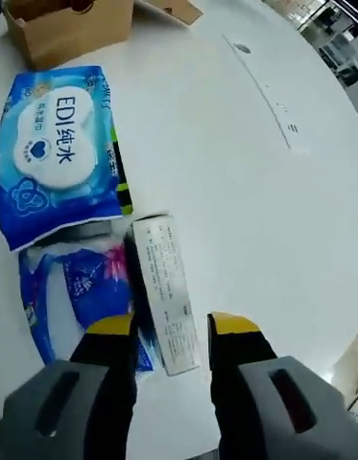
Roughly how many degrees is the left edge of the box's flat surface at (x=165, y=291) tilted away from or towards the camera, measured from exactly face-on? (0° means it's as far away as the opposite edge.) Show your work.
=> Normal (right, down, forward): (0.31, -0.10, -0.95)
Result: 14° towards
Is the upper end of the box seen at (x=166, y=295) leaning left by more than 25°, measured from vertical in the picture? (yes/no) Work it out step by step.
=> Ends: upper (x=149, y=217); lower (x=185, y=372)
Result: No
